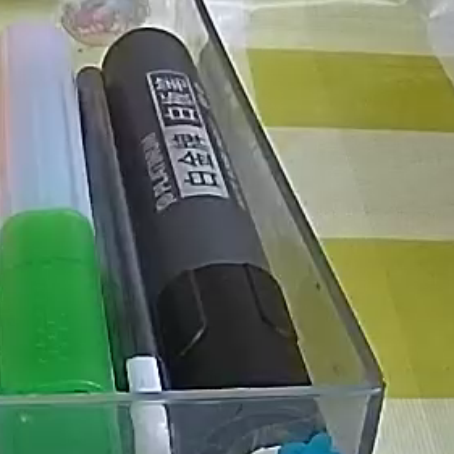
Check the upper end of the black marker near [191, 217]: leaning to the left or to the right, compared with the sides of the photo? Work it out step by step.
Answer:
Ends: upper [139, 28]; lower [240, 406]
Result: to the left
